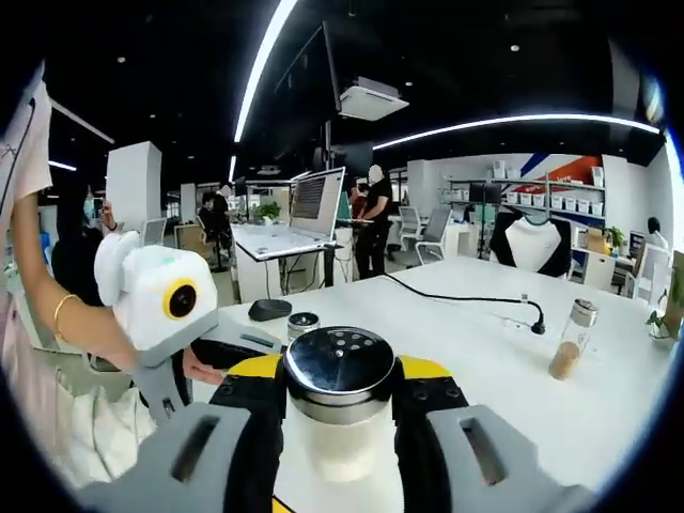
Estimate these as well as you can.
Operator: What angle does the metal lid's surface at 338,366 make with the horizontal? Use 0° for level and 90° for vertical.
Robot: 6°
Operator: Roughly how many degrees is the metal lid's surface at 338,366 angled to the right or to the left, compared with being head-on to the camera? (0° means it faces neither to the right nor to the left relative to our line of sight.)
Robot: 1° to the left
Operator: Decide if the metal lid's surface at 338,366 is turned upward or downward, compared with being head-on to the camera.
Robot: upward
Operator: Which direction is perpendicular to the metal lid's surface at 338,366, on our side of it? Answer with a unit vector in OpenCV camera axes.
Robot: x=-0.01, y=-0.95, z=-0.32
